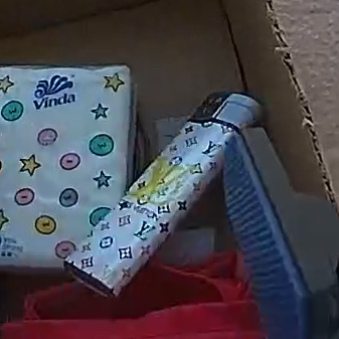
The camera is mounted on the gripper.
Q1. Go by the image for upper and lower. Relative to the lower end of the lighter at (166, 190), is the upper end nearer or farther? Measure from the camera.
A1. Farther

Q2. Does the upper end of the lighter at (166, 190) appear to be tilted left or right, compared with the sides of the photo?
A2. Right

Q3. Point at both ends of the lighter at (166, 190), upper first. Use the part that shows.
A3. (241, 90) and (88, 287)

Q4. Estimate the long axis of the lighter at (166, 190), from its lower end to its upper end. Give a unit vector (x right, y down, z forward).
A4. (0.54, -0.70, 0.48)

